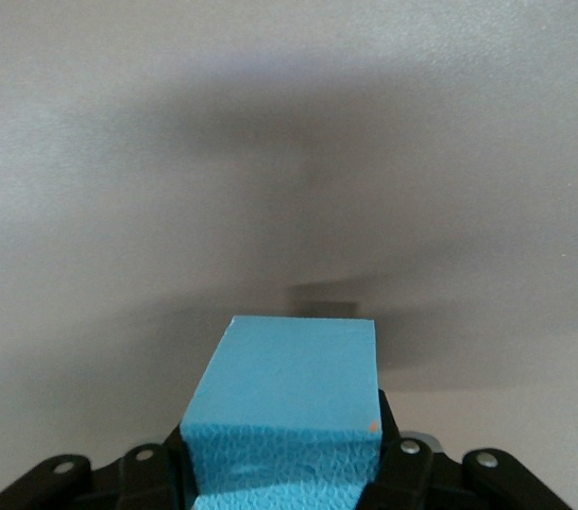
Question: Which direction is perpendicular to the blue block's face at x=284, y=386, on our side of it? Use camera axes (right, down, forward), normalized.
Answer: [-0.05, -0.92, -0.38]

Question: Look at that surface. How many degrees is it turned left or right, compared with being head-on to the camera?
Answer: Left by 5 degrees.

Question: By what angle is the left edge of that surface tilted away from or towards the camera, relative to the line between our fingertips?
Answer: 0 degrees.

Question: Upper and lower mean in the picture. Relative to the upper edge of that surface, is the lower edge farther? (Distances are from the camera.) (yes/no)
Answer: No.

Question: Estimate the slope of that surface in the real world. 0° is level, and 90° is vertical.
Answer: 89 degrees.

